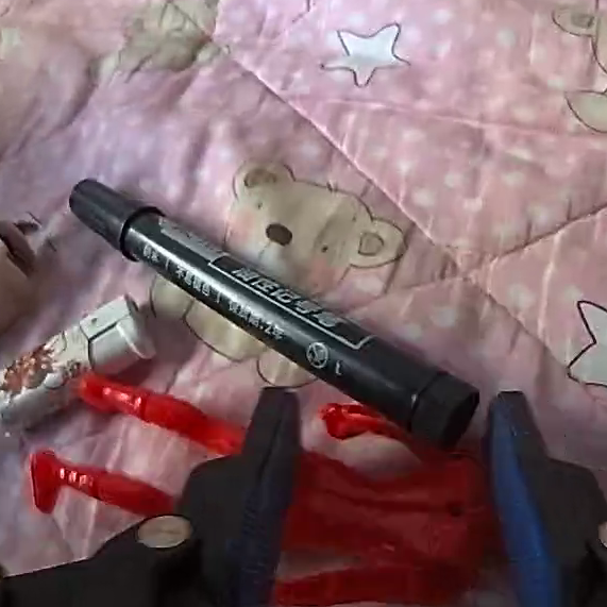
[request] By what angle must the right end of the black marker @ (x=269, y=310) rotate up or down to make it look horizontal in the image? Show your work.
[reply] Ends: right (x=469, y=423); left (x=74, y=188)
Result: turn it 31 degrees up
